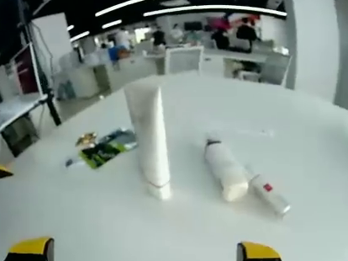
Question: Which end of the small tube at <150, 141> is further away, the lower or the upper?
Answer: lower

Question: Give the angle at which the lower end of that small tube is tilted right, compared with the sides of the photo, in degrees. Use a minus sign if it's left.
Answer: 10

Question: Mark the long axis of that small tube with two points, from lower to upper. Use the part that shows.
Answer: <160, 200> and <139, 82>

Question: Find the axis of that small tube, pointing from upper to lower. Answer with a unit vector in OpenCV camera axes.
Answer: [0.09, 0.89, 0.45]

